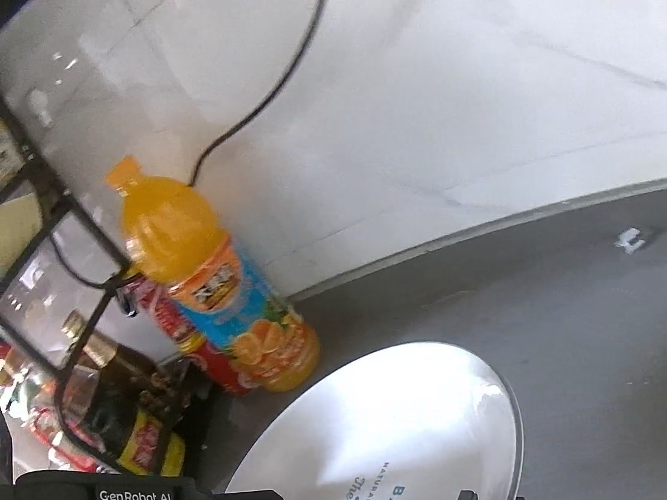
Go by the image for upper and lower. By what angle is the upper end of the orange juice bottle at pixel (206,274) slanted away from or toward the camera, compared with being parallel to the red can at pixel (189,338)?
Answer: Toward by 3°
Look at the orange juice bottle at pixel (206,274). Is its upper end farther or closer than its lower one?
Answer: Closer
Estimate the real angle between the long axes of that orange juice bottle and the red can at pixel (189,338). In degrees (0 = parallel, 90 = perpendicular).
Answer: 4°
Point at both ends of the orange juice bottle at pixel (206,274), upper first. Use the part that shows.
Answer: (116,166) and (306,377)
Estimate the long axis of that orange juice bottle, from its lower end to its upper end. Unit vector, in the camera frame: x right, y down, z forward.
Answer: [-0.56, -0.75, -0.36]
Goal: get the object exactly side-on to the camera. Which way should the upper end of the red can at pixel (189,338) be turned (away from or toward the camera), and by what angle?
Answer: Turn it away from the camera by 14°
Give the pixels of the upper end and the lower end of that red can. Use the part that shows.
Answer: (134,278) and (248,396)
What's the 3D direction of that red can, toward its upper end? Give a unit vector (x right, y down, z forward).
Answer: [-0.56, -0.77, -0.30]
